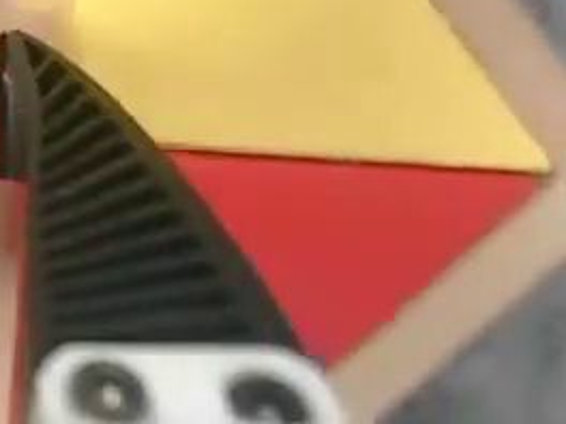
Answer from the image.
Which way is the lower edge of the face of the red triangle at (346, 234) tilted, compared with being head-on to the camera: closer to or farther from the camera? Farther.
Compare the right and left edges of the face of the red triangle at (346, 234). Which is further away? Right.
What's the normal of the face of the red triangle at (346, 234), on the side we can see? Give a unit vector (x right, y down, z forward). x=0.38, y=0.33, z=-0.87
